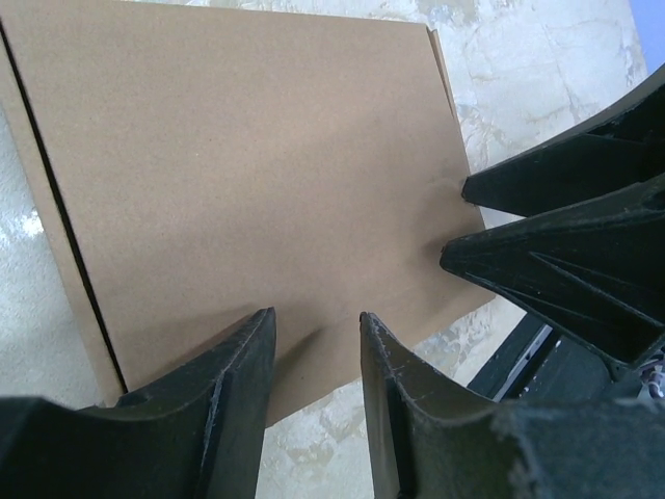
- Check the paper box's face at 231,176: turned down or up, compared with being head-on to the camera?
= up
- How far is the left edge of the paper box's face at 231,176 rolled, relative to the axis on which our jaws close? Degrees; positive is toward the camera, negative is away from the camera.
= 34
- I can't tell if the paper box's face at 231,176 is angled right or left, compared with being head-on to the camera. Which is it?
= right
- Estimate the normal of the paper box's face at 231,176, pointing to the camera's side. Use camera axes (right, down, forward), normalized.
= x=0.56, y=-0.09, z=-0.82
